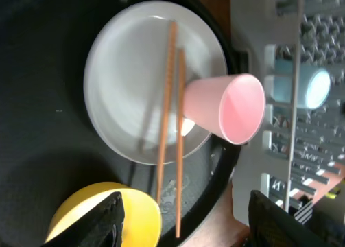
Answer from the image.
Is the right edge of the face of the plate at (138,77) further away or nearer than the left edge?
Further away.
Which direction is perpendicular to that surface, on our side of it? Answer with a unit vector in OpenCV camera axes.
x=0.53, y=0.22, z=-0.82
